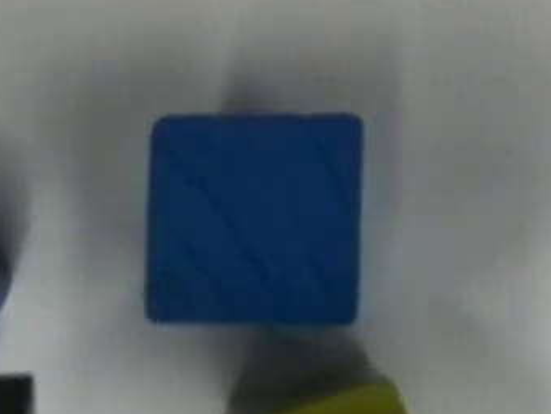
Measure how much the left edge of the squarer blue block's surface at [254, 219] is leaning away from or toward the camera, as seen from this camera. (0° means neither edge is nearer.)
away by 4 degrees
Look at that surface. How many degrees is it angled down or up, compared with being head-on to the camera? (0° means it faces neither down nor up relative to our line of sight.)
up by 5 degrees
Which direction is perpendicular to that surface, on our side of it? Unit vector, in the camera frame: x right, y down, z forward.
(-0.04, -0.09, -0.99)
